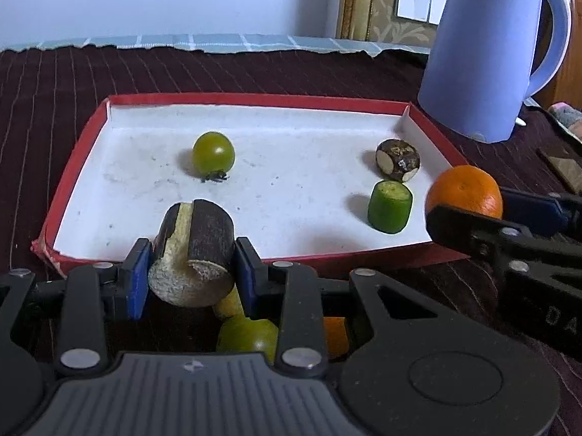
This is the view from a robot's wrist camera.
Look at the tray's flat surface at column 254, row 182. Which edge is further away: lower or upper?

Upper

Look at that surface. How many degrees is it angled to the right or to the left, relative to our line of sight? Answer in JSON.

{"direction": "right", "degrees": 10}

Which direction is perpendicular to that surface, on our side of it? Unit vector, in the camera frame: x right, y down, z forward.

[0.18, -0.71, -0.68]

